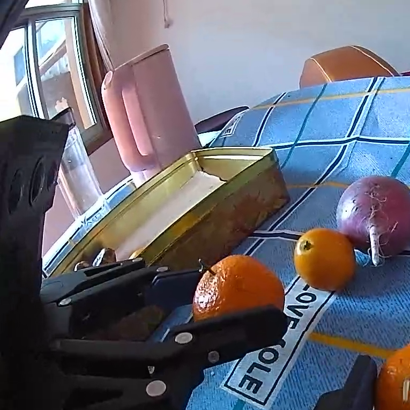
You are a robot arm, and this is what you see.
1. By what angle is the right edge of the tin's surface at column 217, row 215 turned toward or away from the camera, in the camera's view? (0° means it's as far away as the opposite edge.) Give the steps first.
Normal (right, down, forward): (0.47, 0.11, -0.87)
Result: Away by 31°
